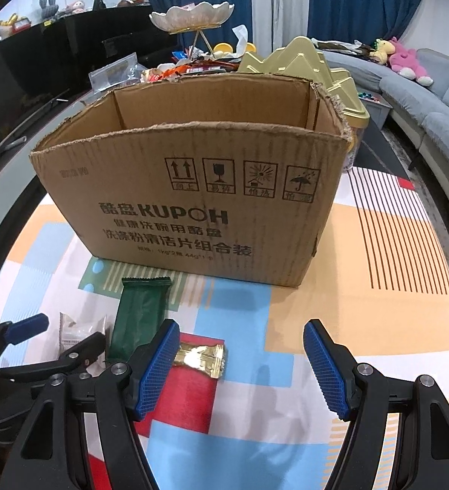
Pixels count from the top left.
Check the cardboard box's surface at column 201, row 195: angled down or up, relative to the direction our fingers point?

down

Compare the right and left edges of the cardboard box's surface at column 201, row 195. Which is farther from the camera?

left

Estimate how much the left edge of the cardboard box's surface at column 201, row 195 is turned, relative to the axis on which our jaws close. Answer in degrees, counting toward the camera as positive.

-9

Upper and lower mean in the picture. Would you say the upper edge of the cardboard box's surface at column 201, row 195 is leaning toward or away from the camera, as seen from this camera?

toward

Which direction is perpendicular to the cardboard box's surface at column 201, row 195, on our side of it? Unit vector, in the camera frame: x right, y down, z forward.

[-0.20, 0.80, -0.57]

